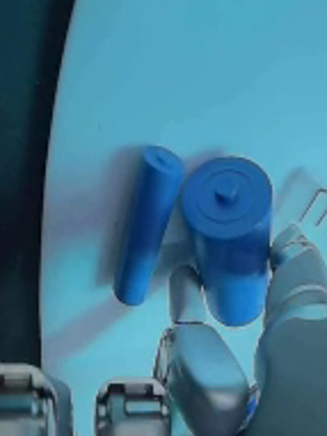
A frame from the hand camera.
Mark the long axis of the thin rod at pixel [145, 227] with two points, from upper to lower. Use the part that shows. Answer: [168, 151] and [125, 304]
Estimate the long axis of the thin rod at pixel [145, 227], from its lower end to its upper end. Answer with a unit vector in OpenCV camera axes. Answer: x=0.31, y=-0.79, z=-0.52
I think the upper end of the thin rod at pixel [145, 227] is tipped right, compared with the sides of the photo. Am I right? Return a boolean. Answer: true
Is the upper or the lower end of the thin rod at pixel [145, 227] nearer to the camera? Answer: upper
